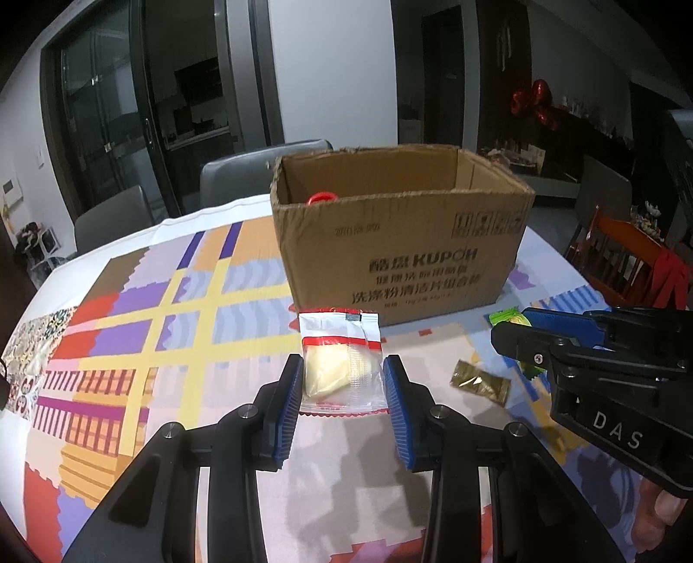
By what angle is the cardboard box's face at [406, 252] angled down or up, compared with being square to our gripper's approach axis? down by 30°
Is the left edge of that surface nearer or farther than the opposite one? nearer
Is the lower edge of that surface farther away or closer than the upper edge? farther away
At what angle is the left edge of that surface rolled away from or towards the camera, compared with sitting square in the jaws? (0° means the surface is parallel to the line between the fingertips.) towards the camera by 9°
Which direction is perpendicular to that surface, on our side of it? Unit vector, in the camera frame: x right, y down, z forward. (0.16, 0.67, -0.72)
